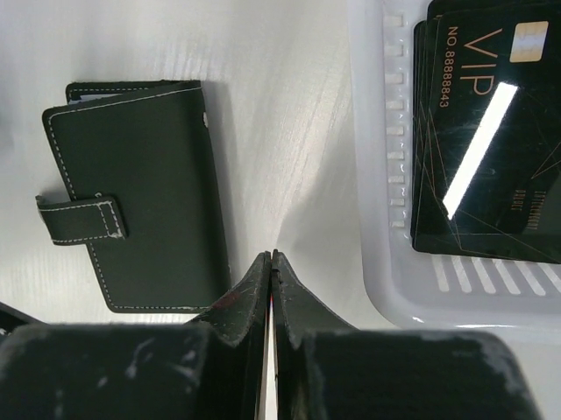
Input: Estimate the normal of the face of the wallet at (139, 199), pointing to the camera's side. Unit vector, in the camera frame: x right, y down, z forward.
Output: (-0.23, 0.30, -0.93)
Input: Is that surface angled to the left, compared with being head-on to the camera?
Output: Yes.
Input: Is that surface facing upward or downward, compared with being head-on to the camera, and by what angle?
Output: 19° downward.
